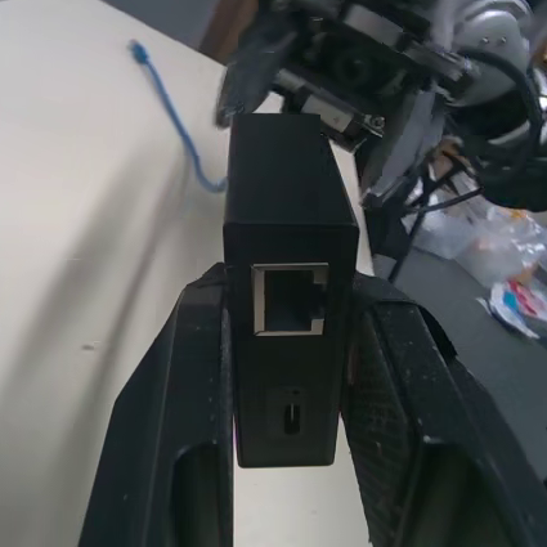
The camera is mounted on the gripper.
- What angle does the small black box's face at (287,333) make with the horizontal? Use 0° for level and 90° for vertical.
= 81 degrees
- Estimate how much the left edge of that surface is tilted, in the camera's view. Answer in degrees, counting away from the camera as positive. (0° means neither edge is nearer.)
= 1
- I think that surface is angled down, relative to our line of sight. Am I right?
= yes
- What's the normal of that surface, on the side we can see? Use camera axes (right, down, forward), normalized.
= [-0.04, 0.44, -0.90]
